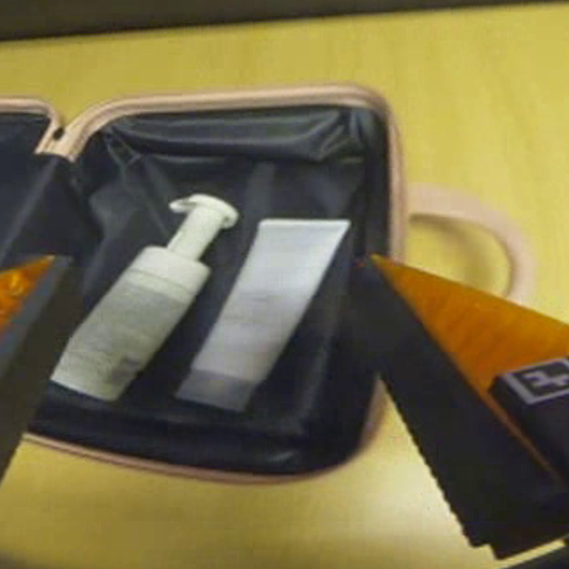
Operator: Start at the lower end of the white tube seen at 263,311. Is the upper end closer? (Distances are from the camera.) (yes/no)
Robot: no
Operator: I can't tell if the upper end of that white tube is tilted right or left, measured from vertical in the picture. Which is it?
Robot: right
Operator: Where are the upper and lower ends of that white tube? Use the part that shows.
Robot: 311,207 and 210,411
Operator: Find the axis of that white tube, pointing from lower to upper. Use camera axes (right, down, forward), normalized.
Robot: [0.34, -0.87, 0.35]
